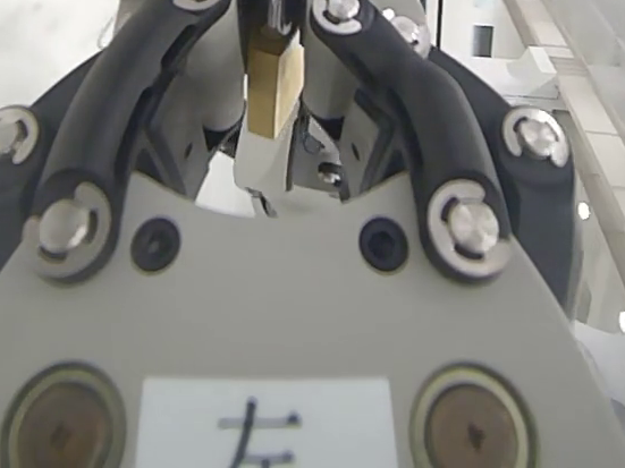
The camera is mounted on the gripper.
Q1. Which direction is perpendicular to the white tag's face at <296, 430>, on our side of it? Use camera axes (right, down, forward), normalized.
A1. [0.06, -0.38, -0.92]

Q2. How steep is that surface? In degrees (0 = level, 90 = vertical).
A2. 87 deg

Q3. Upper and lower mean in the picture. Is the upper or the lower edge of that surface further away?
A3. the upper edge

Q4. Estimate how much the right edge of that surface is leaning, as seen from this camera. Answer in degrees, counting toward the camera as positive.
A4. -2

